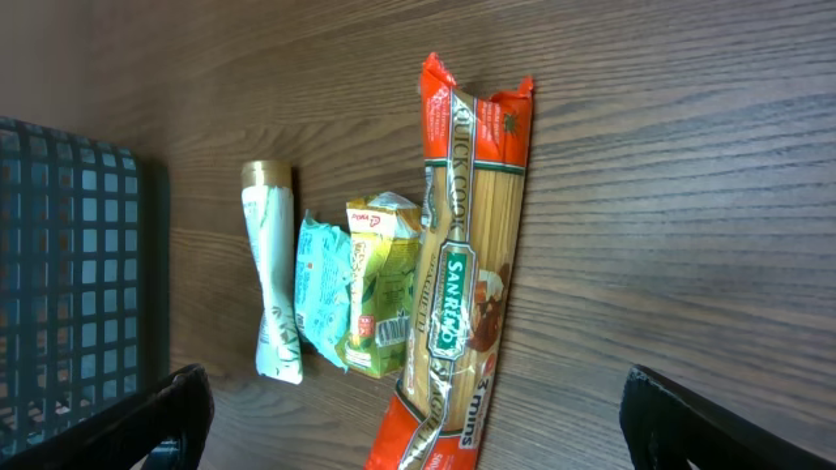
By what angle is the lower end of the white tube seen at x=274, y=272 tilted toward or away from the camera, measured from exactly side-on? 0°
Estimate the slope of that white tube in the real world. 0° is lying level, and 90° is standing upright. 1°
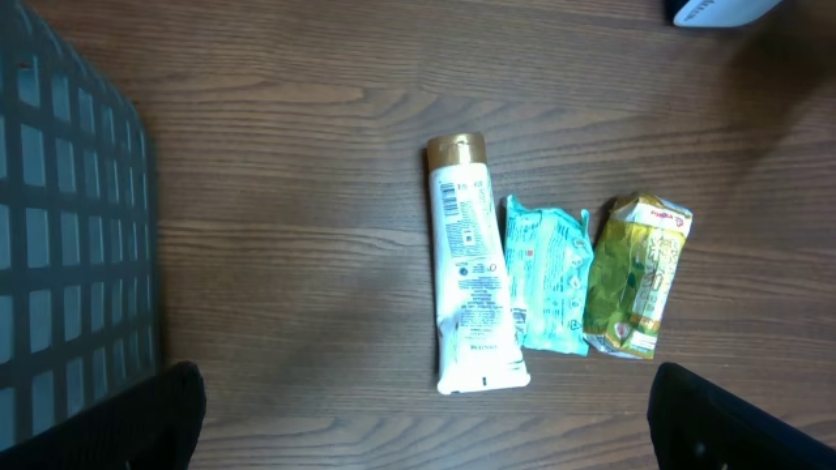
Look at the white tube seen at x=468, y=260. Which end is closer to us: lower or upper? upper
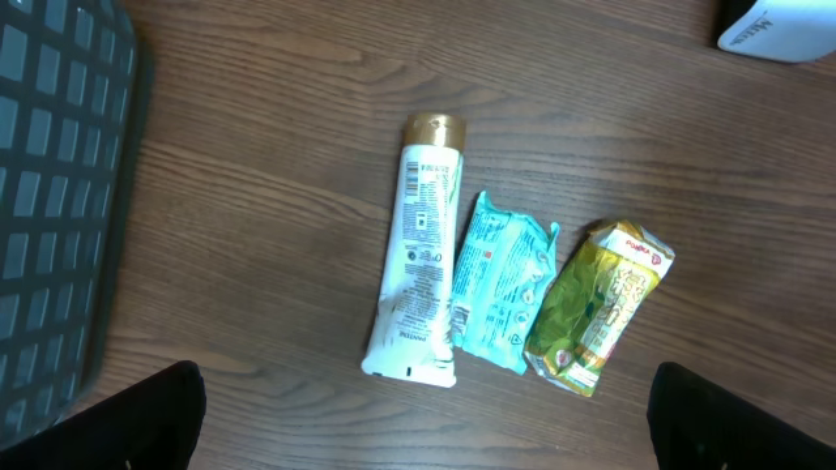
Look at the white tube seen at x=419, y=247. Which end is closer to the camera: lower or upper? upper
